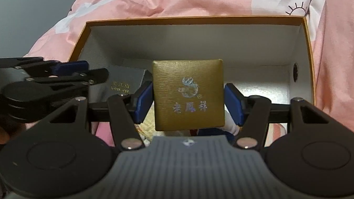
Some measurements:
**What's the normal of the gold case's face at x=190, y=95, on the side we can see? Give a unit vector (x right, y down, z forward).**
(0.03, -0.08, -1.00)

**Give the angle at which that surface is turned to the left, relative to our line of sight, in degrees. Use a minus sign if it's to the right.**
-6

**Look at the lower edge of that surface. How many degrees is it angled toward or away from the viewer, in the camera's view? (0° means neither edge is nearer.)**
6° toward

